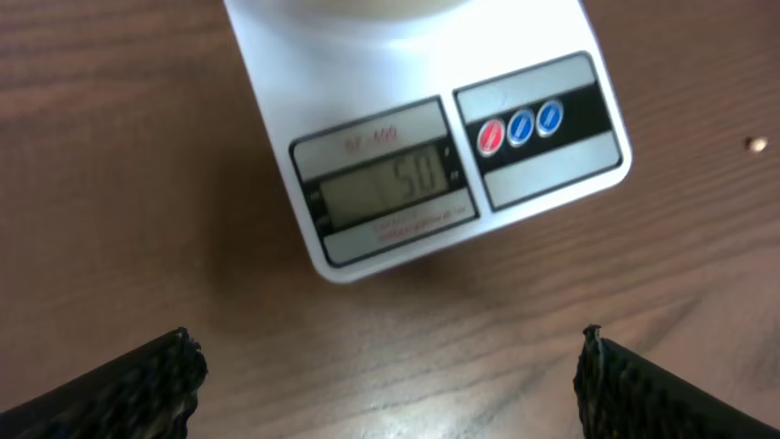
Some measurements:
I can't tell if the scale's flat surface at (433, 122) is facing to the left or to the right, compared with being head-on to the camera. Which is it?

To the right

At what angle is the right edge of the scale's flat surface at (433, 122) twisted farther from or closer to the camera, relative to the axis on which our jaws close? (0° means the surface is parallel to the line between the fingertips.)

Farther from the camera by 7 degrees

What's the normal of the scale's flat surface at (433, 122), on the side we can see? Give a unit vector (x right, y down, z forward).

(0.11, 0.01, -0.99)

